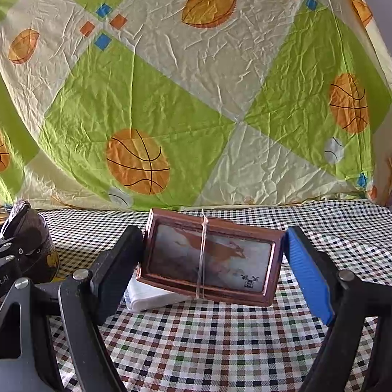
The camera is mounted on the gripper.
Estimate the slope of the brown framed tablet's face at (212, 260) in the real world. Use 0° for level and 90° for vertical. 62 degrees
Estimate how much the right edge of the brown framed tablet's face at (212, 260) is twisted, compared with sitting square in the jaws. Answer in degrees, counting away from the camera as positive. -1
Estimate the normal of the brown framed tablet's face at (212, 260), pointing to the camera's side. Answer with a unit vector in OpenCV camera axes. (-0.09, -0.19, -0.98)
